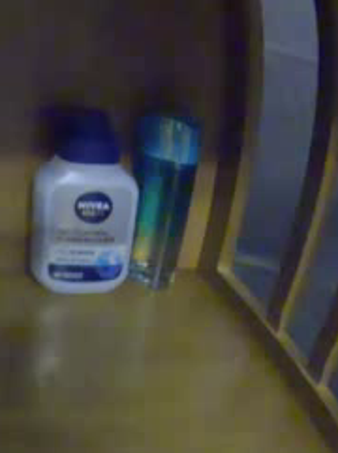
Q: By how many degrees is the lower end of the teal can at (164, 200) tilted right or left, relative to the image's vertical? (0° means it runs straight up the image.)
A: 8 degrees left
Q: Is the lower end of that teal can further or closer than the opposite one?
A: further
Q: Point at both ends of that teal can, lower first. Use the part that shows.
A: (148, 288) and (172, 114)
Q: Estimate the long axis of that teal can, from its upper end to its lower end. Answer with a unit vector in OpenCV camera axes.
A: x=-0.19, y=0.88, z=0.44
